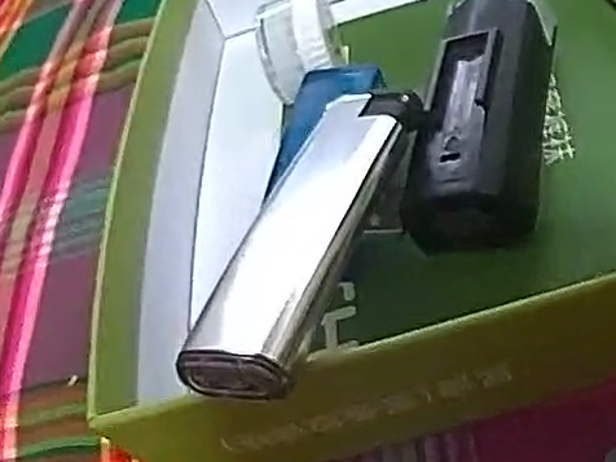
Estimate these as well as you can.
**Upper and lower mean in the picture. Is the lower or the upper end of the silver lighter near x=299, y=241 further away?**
upper

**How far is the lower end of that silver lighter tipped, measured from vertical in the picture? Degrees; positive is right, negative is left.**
-27

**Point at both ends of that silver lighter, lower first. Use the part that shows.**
x=222, y=410 and x=391, y=78

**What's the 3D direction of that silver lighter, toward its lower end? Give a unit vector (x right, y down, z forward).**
[-0.37, 0.64, -0.68]

